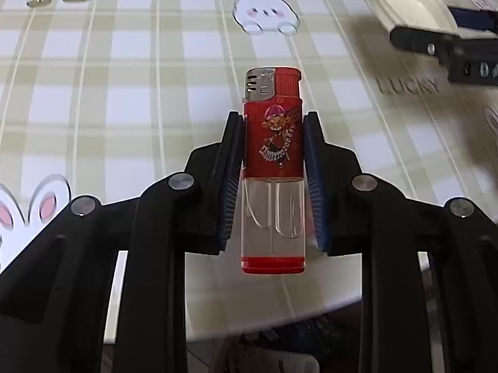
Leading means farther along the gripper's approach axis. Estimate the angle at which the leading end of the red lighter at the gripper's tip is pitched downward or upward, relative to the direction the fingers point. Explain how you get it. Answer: Ends: upper <271, 67>; lower <275, 274>
Axis, lower to upper (right, down, forward): x=0.00, y=-1.00, z=0.06
Fingers: x=0.05, y=-0.66, z=0.75
Result: up by 45 degrees
